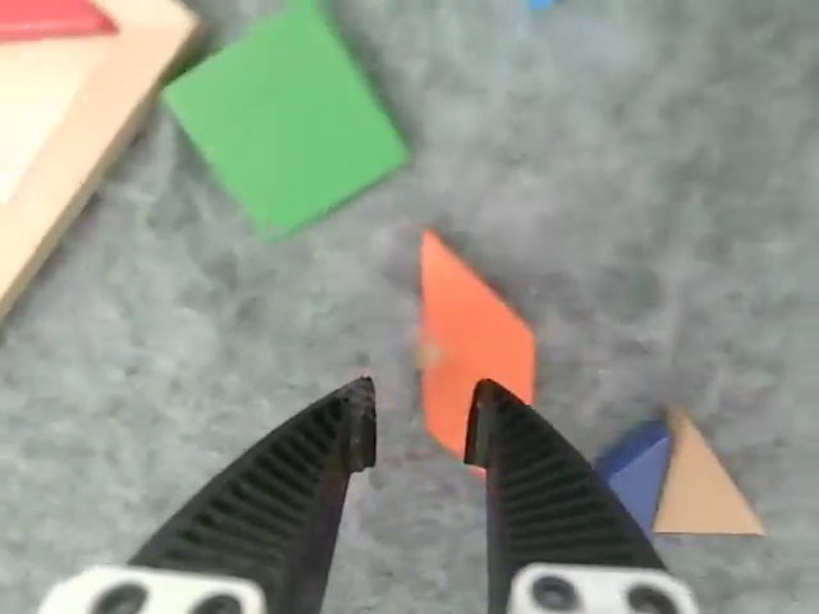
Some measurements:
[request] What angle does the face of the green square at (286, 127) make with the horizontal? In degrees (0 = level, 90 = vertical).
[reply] 2°
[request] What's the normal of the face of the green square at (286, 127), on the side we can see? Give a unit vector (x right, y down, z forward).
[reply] (0.07, 0.31, -0.95)
